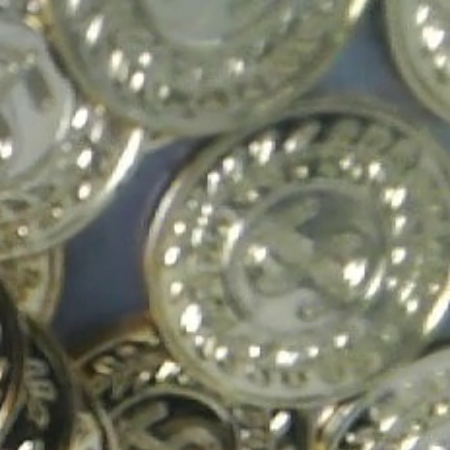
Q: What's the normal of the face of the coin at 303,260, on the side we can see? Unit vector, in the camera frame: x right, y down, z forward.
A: x=0.30, y=0.17, z=-0.94
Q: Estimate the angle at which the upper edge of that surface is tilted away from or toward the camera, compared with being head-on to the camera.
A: toward by 13 degrees
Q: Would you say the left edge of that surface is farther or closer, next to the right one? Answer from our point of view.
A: closer
